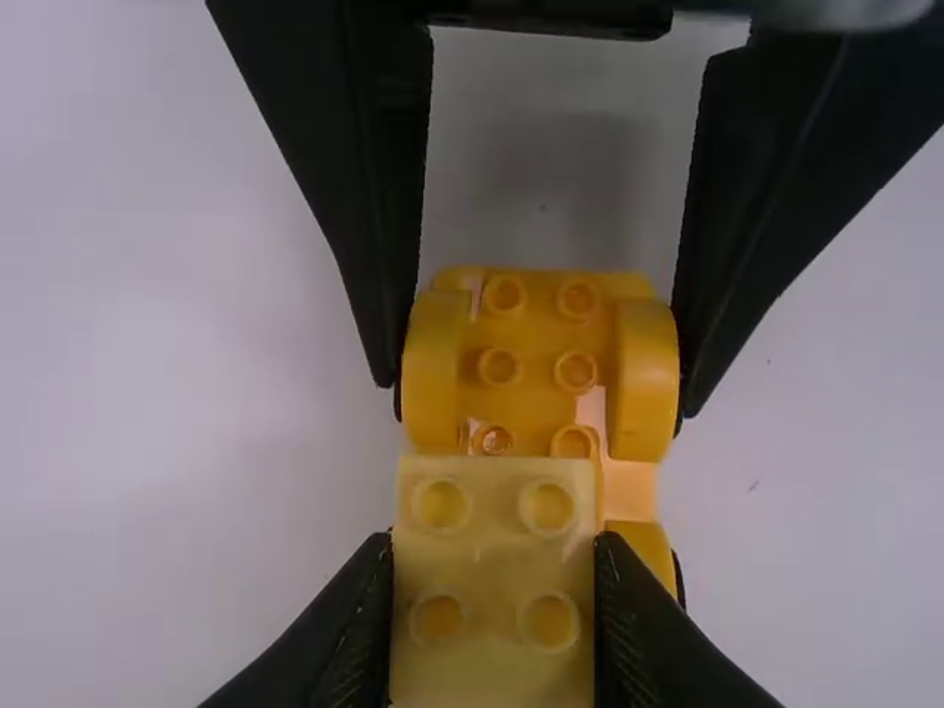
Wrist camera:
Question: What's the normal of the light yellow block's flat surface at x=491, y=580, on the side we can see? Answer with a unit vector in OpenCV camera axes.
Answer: (-0.01, -0.32, -0.95)

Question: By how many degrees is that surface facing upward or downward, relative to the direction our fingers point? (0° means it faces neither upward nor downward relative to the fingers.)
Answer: 44° up

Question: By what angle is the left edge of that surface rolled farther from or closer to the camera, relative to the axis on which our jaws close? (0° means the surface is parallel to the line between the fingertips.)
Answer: 1° closer

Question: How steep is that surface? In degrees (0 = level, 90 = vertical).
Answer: 8°

